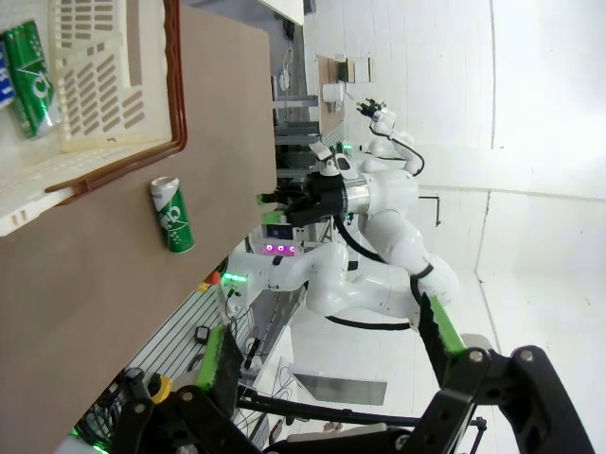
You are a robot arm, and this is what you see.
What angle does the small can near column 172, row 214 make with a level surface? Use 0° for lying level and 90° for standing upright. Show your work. Ends: upper column 160, row 177; lower column 185, row 251
Axis, lower to upper (right, down, forward): (-0.12, -0.85, -0.51)
Up: (0.96, 0.07, -0.25)
Result: 3 deg
